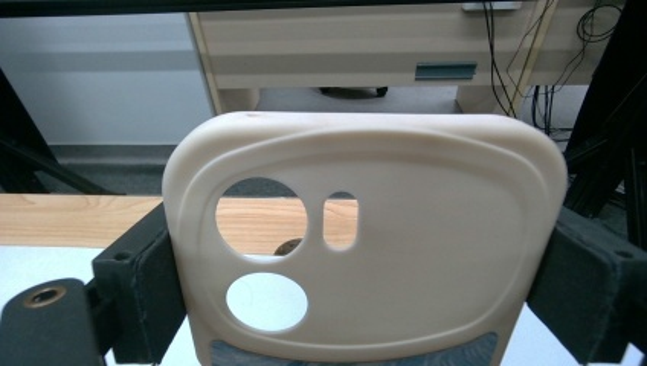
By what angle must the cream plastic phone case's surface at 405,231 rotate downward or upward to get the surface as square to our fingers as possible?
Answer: Turn it 4 degrees up.
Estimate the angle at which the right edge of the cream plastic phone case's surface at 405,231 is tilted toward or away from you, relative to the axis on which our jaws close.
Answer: 0 degrees.
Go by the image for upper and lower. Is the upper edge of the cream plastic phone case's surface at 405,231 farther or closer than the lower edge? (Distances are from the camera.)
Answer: Closer.
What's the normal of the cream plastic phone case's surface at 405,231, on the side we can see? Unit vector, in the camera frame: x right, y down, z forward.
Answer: [0.01, 0.37, -0.93]
